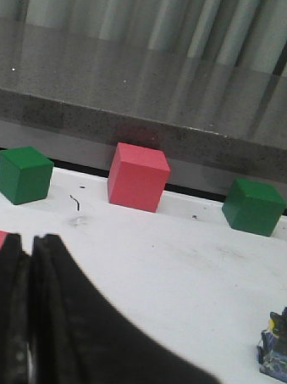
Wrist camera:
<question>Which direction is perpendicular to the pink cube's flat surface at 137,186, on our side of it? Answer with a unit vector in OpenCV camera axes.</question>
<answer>[0.07, 0.49, -0.87]</answer>
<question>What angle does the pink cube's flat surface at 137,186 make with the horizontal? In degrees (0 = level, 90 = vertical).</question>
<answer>89°</answer>
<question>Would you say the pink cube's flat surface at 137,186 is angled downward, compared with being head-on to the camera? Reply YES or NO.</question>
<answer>YES</answer>
